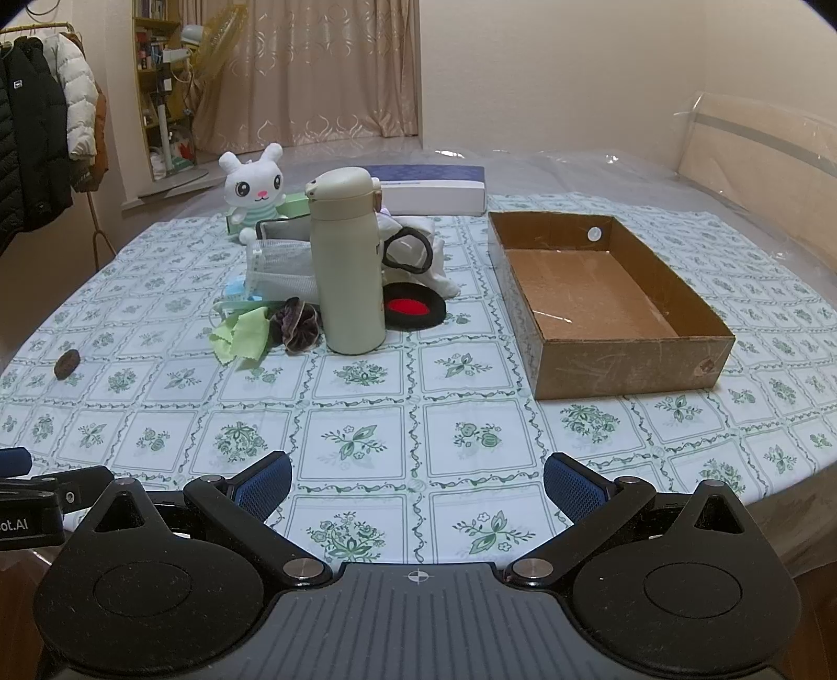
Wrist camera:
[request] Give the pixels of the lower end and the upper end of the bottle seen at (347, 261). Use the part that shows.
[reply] (356, 354) and (340, 168)
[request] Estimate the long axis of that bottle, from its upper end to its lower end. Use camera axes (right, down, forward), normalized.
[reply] x=0.00, y=0.84, z=0.55
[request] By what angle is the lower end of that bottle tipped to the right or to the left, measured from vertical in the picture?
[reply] 5° to the right
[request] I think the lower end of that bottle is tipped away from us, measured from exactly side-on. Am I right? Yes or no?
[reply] yes
